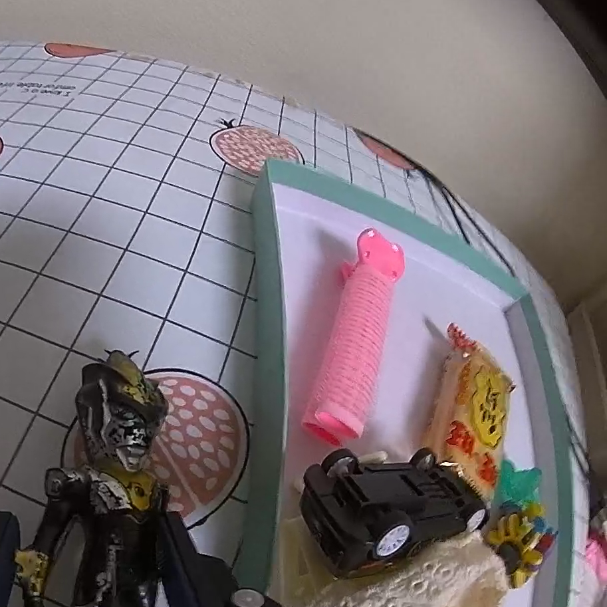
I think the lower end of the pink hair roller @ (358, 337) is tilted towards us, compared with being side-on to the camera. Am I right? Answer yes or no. yes
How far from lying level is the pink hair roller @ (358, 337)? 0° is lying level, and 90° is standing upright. 3°
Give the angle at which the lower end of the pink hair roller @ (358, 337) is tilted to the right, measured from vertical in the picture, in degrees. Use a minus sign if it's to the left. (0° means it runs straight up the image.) -16
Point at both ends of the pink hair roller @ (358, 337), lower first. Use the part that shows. (323, 441) and (381, 230)
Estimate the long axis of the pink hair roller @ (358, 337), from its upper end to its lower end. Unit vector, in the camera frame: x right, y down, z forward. [-0.30, 0.68, -0.67]
